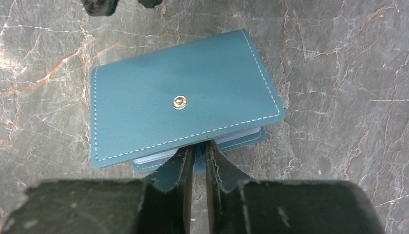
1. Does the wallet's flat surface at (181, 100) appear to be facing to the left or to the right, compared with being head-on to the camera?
To the left.
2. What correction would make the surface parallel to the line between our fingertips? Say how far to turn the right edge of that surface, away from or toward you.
Turn it 7° away from me.
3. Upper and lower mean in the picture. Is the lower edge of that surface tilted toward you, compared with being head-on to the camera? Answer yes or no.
Yes.
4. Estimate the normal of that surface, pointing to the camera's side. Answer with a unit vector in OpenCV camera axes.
x=-0.10, y=-0.44, z=-0.89
